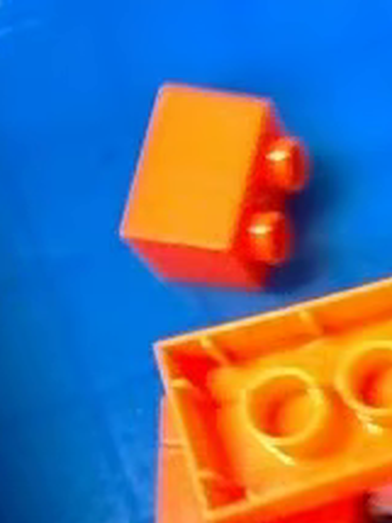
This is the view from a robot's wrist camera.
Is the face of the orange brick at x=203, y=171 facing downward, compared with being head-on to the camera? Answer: No
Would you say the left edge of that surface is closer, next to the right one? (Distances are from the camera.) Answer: No
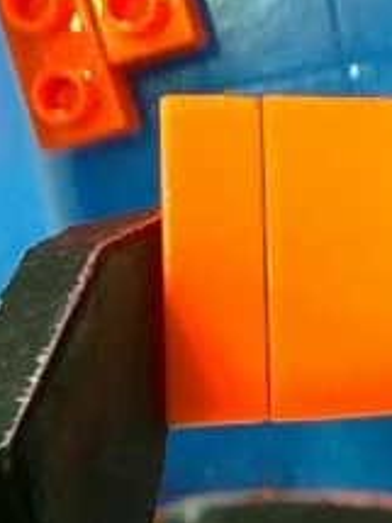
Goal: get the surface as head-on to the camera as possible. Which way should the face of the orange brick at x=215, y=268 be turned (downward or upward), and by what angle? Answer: 0°
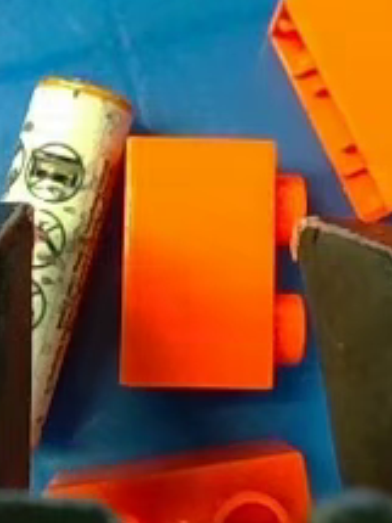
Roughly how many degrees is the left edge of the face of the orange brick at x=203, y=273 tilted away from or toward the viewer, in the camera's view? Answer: 2° toward
